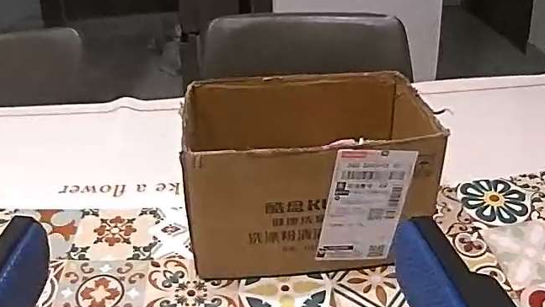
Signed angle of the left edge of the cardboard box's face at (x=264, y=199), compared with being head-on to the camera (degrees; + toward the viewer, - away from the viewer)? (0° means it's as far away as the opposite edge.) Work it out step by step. Normal (right, down, forward): [0.09, 0.53, -0.84]
Result: 5
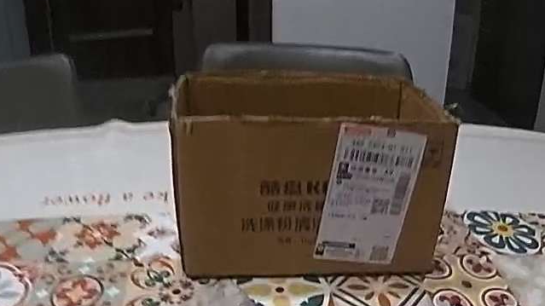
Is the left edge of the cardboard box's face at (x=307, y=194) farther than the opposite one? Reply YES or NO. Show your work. Normal (right, down, forward): [0.09, 0.40, -0.91]
Result: NO
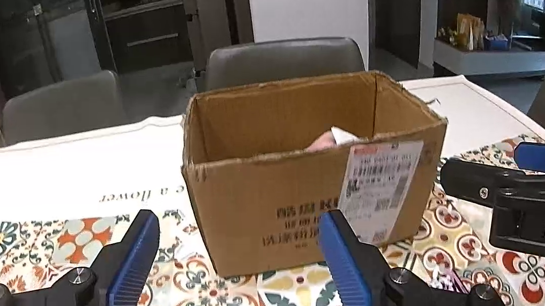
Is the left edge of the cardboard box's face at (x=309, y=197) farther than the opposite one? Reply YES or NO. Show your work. Normal (right, down, forward): [0.17, 0.55, -0.82]
Result: NO
